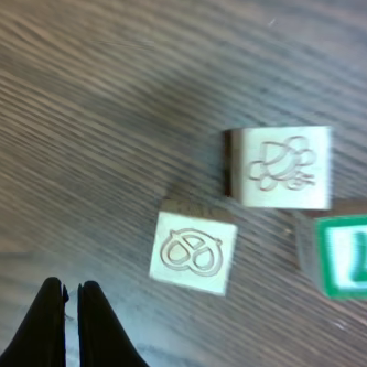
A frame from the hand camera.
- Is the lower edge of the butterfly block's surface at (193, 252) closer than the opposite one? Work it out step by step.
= Normal (right, down, forward): x=-0.01, y=0.09, z=-1.00
Result: nope
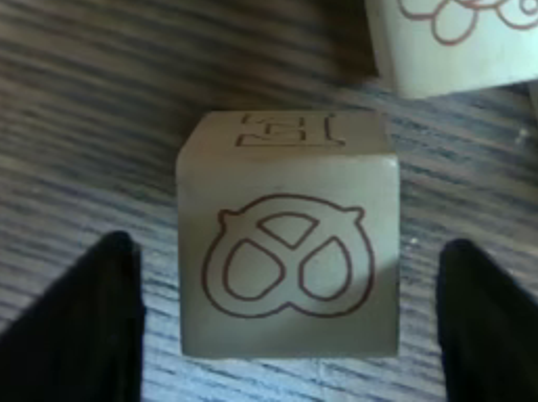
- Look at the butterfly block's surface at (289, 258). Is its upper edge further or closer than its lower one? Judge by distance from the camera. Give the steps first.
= Normal (right, down, forward): x=-0.08, y=0.23, z=-0.97
Result: closer
